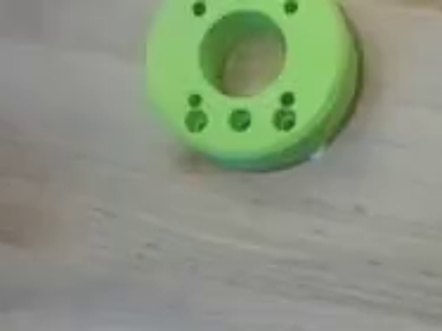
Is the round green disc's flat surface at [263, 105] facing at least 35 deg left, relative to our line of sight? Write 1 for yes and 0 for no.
0

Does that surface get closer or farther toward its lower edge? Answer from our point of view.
closer

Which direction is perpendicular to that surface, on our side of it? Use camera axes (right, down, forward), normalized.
(-0.41, -0.31, -0.86)

